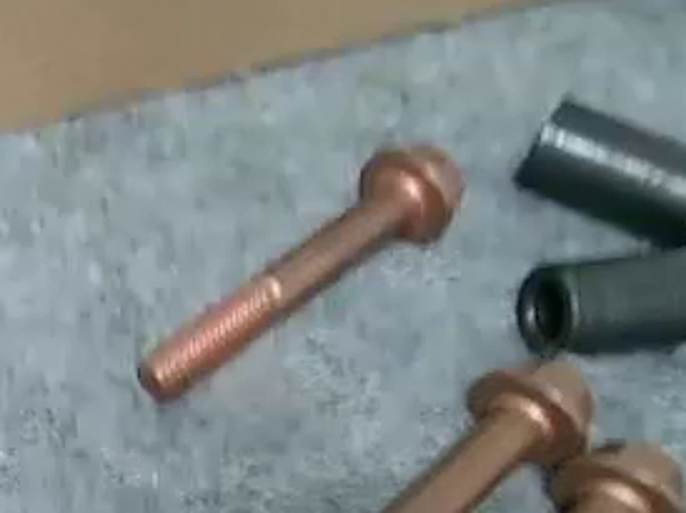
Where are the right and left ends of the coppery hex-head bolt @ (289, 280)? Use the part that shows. (453, 162) and (142, 385)
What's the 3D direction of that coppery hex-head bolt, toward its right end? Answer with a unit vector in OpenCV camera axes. (0.65, -0.49, 0.58)
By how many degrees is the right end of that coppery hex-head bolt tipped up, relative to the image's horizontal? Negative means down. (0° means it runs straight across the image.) 36
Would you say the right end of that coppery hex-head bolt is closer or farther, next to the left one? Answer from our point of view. Farther
